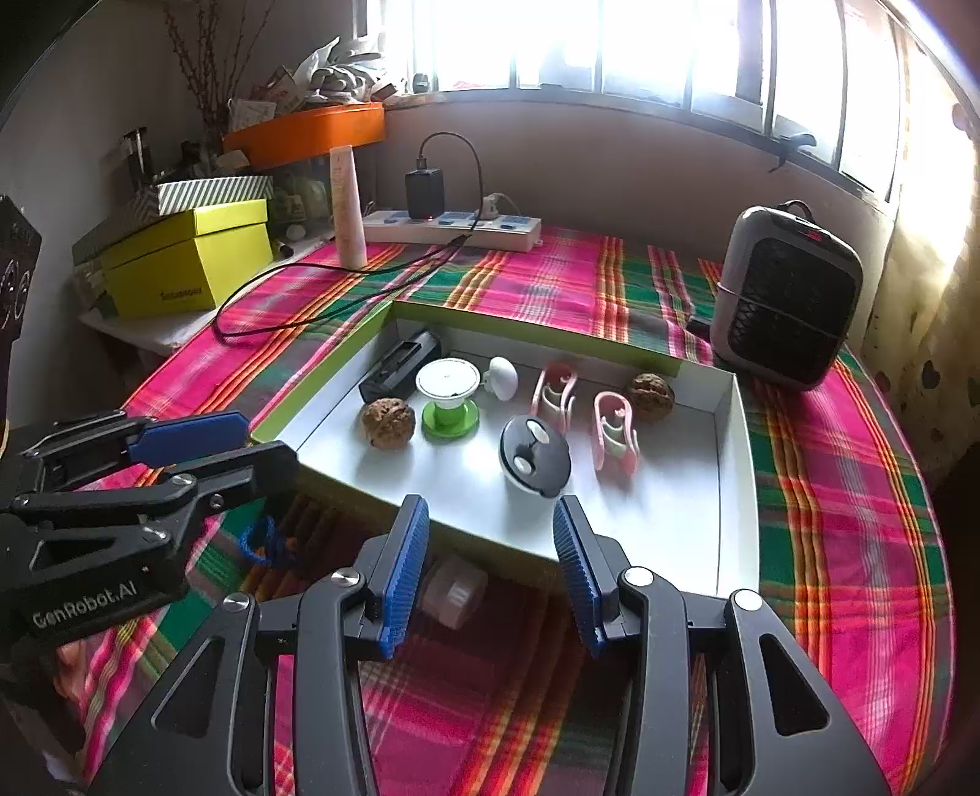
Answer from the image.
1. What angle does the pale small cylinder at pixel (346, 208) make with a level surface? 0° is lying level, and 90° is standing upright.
85°
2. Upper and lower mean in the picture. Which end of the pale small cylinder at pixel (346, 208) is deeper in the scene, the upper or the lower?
the lower end
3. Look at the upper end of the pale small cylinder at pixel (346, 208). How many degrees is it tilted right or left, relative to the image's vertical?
left by 6°
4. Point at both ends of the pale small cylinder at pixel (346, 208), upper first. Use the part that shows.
(341, 145) and (353, 271)
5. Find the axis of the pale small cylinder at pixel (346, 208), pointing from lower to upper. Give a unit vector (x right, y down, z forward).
[0.03, -0.78, -0.62]
